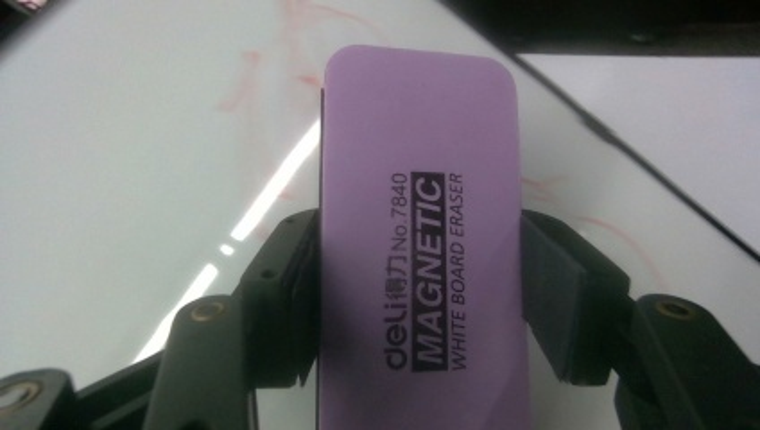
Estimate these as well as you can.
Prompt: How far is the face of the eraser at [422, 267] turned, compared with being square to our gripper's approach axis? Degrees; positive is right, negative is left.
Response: 6

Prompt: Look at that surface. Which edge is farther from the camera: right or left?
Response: right

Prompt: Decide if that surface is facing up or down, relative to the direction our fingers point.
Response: up

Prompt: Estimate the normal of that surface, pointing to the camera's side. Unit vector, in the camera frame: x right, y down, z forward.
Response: x=0.09, y=-0.12, z=-0.99

